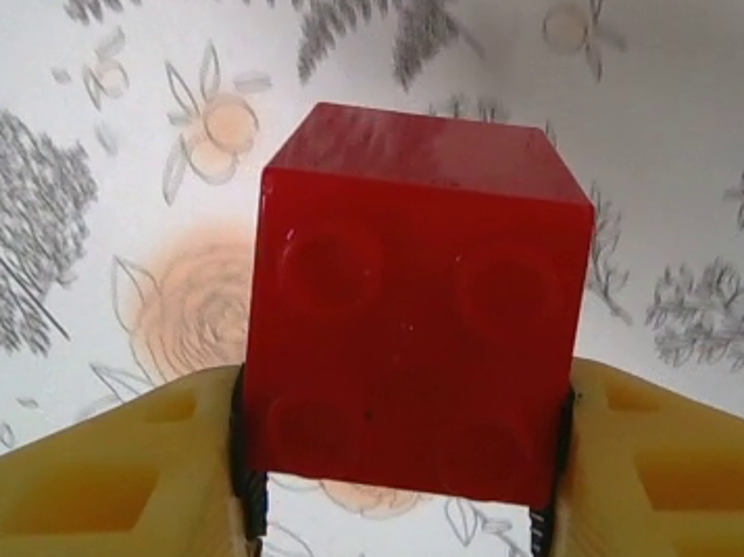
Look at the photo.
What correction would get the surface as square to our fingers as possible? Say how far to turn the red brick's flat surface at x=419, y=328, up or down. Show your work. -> Normal (right, down, forward): (-0.07, 0.35, -0.94)
Fingers: (0.01, -0.61, 0.79)
Result: Turn it 17° down
